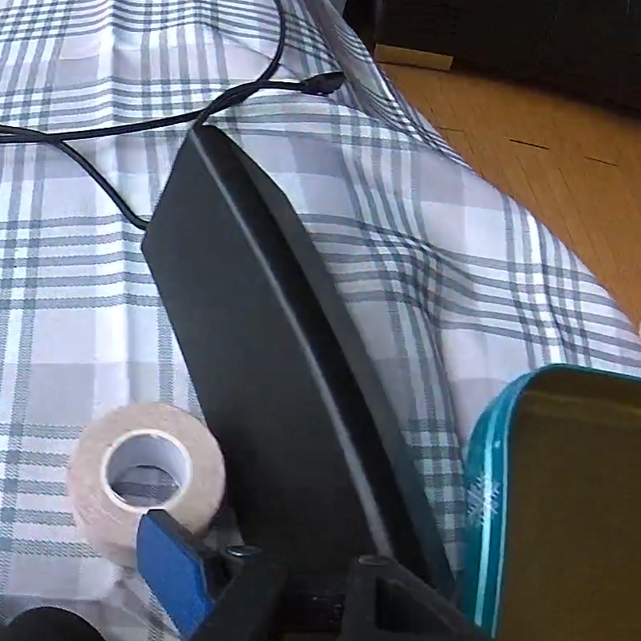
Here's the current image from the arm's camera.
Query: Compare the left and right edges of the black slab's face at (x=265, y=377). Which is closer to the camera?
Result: Right
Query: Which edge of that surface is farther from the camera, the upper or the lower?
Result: Lower
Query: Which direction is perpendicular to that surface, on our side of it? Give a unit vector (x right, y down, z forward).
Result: (-0.75, 0.08, -0.66)
